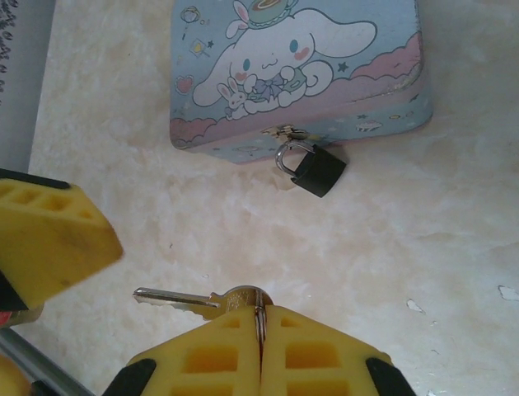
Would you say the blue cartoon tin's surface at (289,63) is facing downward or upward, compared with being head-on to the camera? up
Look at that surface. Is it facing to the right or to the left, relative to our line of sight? left
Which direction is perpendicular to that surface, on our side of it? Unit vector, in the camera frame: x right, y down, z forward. [-0.54, -0.10, -0.83]
